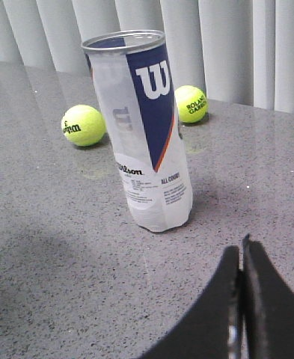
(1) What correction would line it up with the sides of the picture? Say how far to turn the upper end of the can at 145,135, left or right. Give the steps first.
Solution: Ends: upper 124,31; lower 164,230
Result: Turn it 11 deg right
